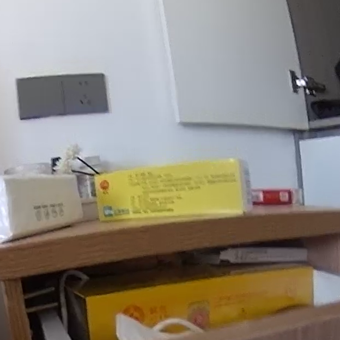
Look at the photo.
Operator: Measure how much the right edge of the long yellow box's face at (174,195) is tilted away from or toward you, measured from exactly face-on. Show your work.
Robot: Normal (right, down, forward): x=-0.40, y=-0.02, z=-0.92
Result: toward by 23 degrees
